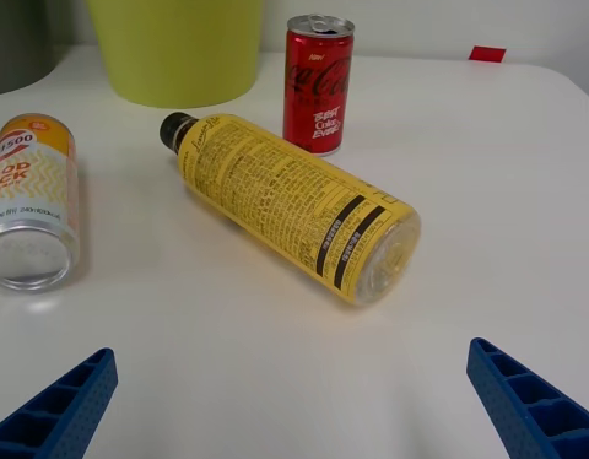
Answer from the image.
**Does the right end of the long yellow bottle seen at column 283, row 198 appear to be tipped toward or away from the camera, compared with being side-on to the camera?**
toward

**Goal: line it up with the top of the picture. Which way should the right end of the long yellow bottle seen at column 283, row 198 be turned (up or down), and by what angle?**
turn it up by 31°

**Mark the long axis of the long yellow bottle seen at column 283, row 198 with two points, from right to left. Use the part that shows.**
column 403, row 269 and column 161, row 125

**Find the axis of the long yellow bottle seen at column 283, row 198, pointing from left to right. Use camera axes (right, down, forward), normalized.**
x=0.72, y=0.46, z=-0.51

